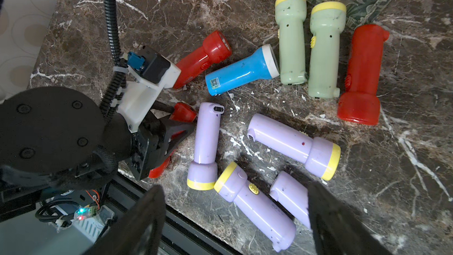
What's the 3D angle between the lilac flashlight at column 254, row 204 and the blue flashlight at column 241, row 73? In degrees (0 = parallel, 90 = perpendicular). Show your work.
Ends: upper column 223, row 171; lower column 291, row 243
Axis, lower to upper (right, down, forward): [-0.74, -0.66, 0.12]
Other ends: right column 276, row 59; left column 207, row 87
Other axis, left to right: [0.84, -0.22, -0.49]
Result: 58°

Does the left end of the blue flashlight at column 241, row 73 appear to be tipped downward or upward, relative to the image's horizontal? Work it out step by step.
Ends: left column 207, row 87; right column 276, row 59
Result: downward

